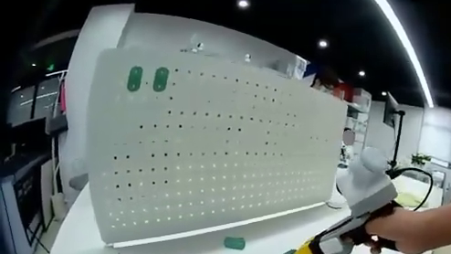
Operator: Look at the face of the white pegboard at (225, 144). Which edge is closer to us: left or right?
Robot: left
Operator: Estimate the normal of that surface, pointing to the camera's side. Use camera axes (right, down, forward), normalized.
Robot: [0.39, 0.06, -0.92]
